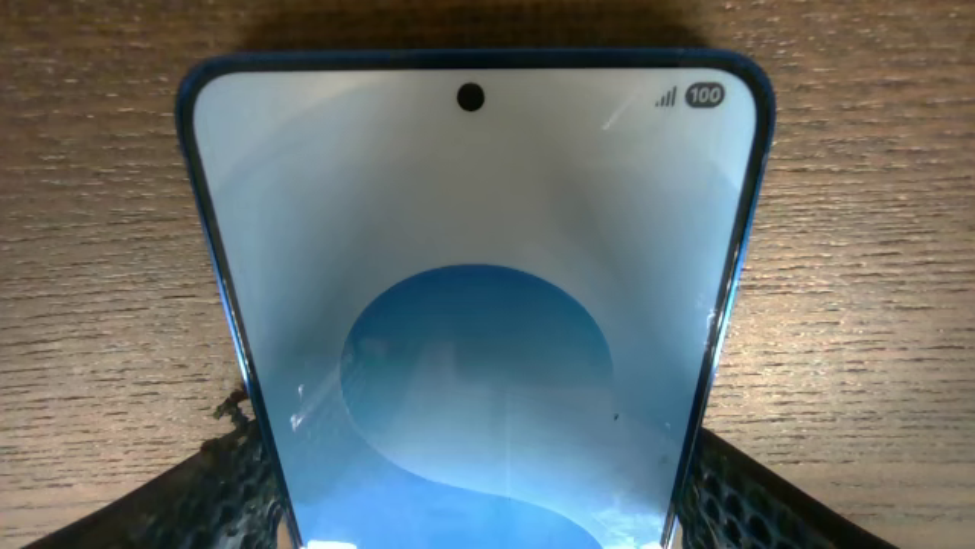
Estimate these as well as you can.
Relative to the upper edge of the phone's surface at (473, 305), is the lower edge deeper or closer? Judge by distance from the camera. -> Deeper
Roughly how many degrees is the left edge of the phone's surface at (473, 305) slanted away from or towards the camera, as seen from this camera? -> Away by 2°
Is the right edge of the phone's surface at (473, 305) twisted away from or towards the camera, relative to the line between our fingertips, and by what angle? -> 0°
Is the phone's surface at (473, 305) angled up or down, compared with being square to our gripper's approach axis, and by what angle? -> 0°
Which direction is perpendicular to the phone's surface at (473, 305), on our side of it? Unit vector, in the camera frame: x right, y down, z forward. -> [-0.01, 0.44, -0.90]
